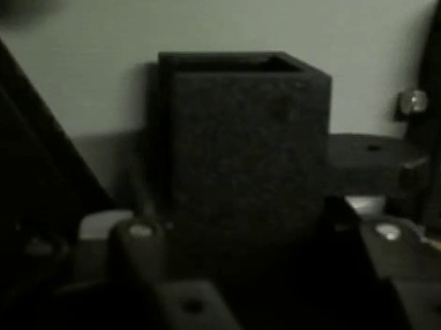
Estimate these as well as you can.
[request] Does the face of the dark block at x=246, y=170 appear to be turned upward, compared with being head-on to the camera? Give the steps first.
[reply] Normal (right, down, forward): (0.22, 0.13, -0.97)
Result: nope
